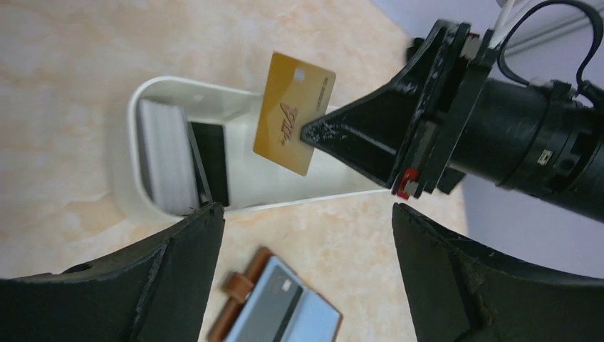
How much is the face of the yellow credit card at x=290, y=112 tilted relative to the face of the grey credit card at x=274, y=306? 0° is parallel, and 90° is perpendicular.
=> 75 degrees
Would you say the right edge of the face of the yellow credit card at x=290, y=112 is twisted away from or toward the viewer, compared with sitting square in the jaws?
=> Toward
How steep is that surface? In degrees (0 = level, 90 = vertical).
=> 73 degrees
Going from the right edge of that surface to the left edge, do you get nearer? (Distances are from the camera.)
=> No
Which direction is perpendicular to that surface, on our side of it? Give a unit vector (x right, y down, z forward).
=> [-0.40, 0.27, -0.87]
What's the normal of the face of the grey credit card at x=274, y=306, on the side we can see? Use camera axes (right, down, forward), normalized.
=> [0.73, -0.12, -0.68]
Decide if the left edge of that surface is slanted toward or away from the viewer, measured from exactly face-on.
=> Toward
